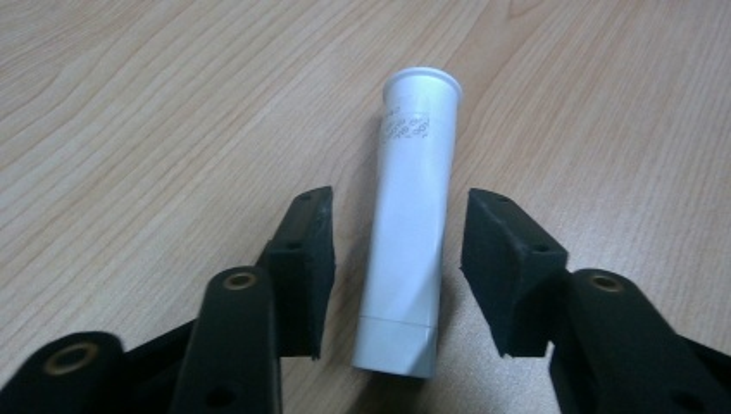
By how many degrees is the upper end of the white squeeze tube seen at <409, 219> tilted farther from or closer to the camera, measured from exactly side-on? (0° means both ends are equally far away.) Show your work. Ends: upper <425, 67>; lower <391, 373>
Axis, lower to upper (right, down, forward): [0.15, -0.93, 0.35]
Result: Farther by 23 degrees
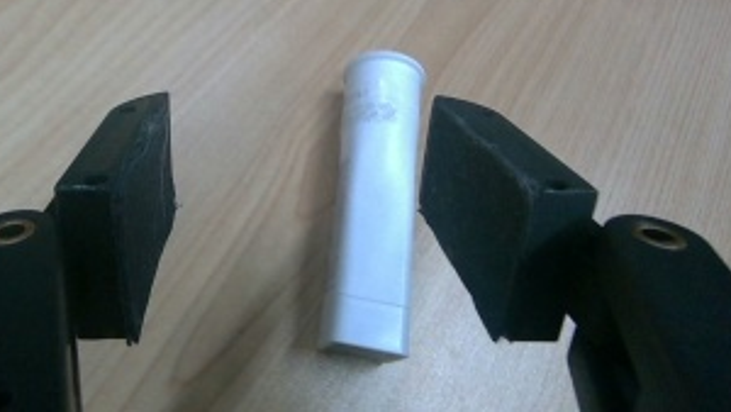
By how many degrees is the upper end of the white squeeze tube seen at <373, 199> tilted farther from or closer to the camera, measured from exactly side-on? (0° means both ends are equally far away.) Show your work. Ends: upper <381, 52>; lower <363, 356>
Axis, lower to upper (right, down, forward): [0.08, -0.93, 0.36]
Result: Farther by 23 degrees
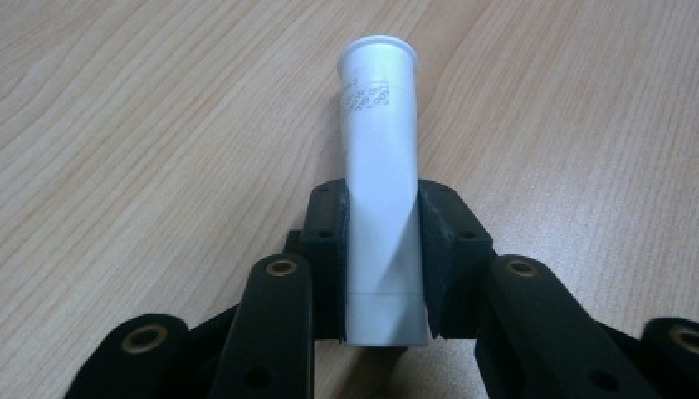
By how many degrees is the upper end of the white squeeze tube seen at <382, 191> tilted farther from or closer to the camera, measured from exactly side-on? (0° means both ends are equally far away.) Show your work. Ends: upper <376, 36>; lower <387, 345>
Axis, lower to upper (right, down, forward): [-0.02, -0.99, 0.15]
Result: Farther by 12 degrees
